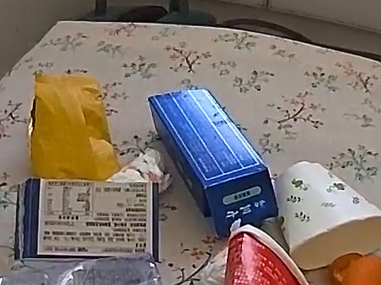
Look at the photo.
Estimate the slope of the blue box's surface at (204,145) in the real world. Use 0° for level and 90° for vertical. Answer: 5 degrees
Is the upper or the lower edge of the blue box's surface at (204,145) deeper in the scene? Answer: upper
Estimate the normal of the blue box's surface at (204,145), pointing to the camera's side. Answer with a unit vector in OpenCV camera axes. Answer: [0.08, -0.71, -0.70]
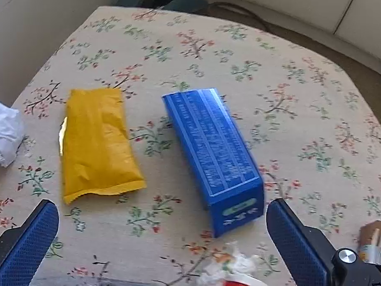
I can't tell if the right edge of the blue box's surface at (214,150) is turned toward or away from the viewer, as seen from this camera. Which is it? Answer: away
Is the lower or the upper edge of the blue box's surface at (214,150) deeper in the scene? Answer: upper
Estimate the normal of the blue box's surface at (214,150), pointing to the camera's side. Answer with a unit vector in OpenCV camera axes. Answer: [0.17, -0.43, -0.89]
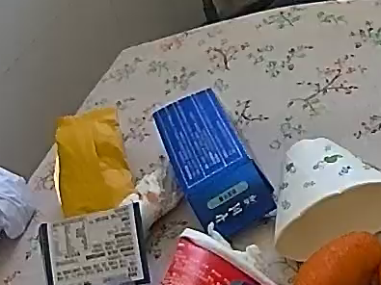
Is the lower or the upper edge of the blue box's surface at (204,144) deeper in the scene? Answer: upper
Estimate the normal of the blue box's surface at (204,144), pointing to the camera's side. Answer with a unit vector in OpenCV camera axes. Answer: [-0.39, -0.69, -0.61]
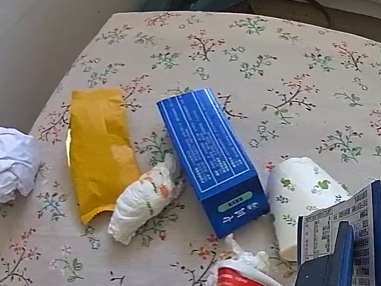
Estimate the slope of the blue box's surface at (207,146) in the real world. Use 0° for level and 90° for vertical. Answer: 5 degrees
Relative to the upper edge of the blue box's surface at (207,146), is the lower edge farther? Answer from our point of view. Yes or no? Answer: no
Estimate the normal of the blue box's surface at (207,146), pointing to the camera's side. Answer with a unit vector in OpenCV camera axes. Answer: [-0.09, -0.53, -0.84]
